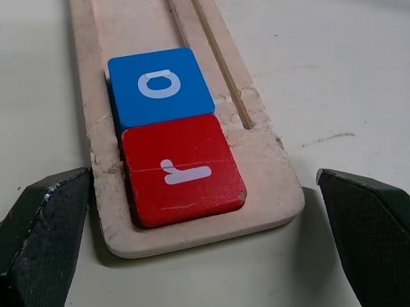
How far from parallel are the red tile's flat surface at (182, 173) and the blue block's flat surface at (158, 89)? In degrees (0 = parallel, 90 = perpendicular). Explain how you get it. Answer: Normal (right, down, forward): [0.13, -0.49, -0.86]
Other normal: [0.09, -0.53, -0.84]
Result: 3°
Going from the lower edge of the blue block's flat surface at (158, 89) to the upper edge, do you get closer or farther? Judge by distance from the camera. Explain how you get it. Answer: Normal (right, down, forward): [0.09, -0.53, -0.84]
Result: farther
